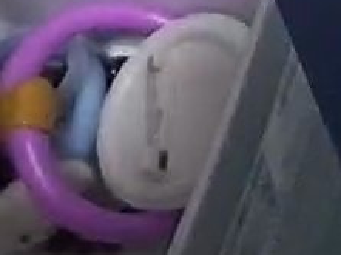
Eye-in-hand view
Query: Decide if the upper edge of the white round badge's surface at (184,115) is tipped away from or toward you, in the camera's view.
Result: away
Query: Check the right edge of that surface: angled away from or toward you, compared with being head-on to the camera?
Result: toward
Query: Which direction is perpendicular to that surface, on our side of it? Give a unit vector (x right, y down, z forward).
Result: (-0.23, -0.33, -0.92)
